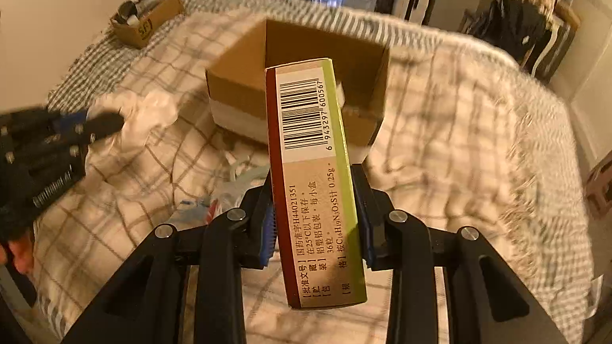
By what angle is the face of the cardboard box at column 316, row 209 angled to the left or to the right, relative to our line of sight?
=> 7 degrees left
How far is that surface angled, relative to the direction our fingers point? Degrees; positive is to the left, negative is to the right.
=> 9
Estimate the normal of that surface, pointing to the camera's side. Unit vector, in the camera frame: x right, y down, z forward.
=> [-0.16, -0.17, -0.97]
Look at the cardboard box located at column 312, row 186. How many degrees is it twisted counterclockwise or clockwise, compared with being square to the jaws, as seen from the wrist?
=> 8 degrees CCW
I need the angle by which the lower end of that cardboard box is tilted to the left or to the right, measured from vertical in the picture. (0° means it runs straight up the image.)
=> 6 degrees right
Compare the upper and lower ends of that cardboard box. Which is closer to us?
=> lower
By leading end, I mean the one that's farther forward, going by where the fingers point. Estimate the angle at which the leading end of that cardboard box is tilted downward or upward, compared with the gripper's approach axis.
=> 50 degrees up
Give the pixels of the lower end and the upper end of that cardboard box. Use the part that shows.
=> column 327, row 308 and column 300, row 60
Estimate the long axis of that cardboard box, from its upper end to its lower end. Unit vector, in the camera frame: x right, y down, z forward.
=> [0.09, 0.98, -0.17]
